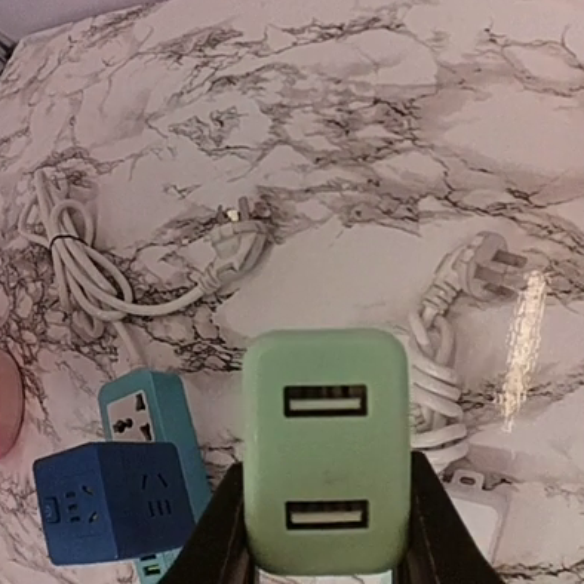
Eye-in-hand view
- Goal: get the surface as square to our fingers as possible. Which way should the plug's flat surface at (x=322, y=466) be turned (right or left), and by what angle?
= turn it right by 5 deg
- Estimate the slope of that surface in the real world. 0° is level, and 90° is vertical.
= 22 deg
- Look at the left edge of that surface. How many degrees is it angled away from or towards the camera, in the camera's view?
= away by 2 deg
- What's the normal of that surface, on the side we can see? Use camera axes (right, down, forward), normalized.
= x=-0.10, y=-0.11, z=-0.99
